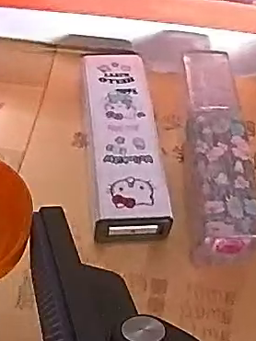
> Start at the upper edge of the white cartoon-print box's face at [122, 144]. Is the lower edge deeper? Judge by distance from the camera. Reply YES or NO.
NO
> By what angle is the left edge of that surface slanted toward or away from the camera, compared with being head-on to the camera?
Toward by 7°
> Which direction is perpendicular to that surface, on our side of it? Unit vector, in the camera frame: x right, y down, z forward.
(0.10, -0.60, -0.79)
